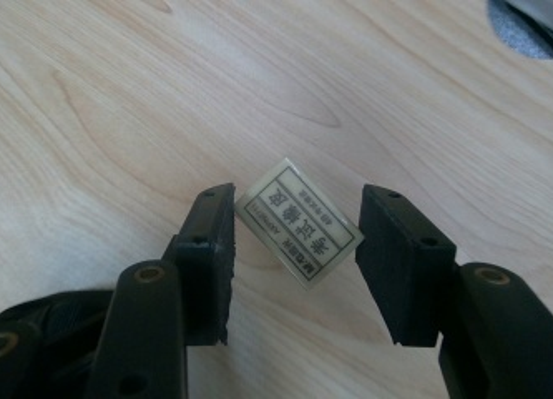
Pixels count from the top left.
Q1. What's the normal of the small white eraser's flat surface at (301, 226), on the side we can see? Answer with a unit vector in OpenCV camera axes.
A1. x=-0.10, y=0.13, z=-0.99

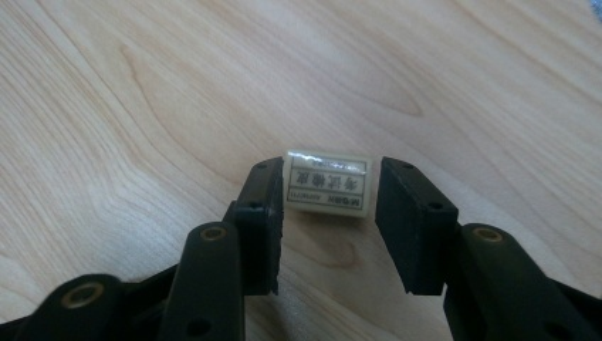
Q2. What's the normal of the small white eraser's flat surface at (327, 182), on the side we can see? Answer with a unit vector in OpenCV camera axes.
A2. x=-0.06, y=-0.11, z=-0.99

